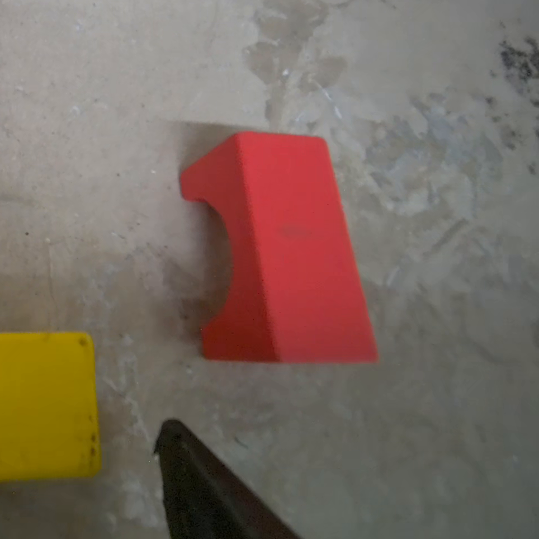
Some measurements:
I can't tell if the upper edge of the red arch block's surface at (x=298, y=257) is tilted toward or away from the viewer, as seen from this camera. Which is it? Away from the viewer
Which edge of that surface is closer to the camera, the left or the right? The left edge
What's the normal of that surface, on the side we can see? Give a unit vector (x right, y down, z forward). x=0.65, y=-0.18, z=-0.74
